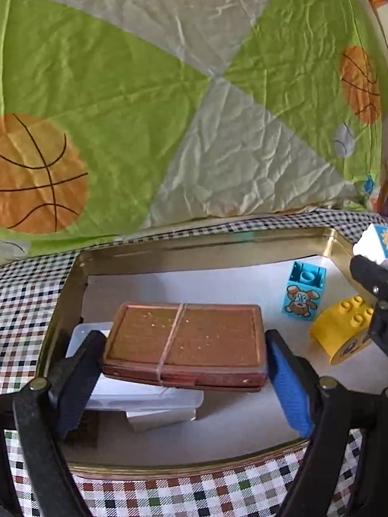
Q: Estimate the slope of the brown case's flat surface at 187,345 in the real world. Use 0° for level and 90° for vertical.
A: 2 degrees.
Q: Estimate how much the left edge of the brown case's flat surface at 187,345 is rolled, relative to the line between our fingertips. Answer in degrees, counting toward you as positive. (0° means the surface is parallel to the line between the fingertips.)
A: -6
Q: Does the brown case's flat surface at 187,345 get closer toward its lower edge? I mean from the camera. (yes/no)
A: Yes.
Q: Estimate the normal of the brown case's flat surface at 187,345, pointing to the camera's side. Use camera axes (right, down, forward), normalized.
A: x=-0.07, y=-0.83, z=-0.55
